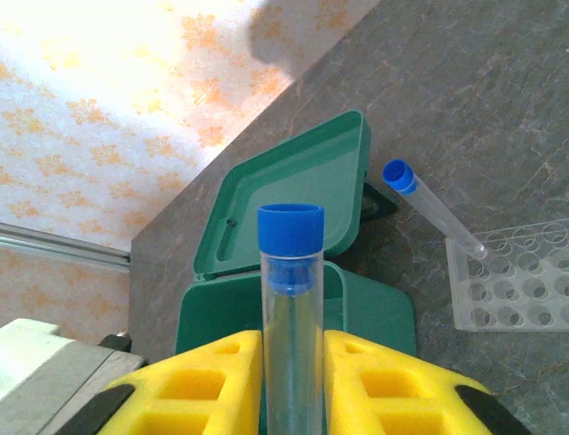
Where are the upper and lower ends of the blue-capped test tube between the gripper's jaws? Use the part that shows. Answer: (293, 204) and (291, 434)
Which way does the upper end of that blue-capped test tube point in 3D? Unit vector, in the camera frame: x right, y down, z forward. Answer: [0.00, -0.98, -0.20]
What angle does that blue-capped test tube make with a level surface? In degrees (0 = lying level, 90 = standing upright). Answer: 24 degrees
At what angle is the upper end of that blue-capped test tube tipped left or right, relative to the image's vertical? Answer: 0 degrees
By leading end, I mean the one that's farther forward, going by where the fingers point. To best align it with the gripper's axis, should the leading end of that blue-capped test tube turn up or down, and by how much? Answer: turn it 75 degrees down
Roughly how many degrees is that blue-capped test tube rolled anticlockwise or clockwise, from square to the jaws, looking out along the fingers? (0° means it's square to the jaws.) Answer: 1 degree clockwise
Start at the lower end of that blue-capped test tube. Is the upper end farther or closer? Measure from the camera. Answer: closer
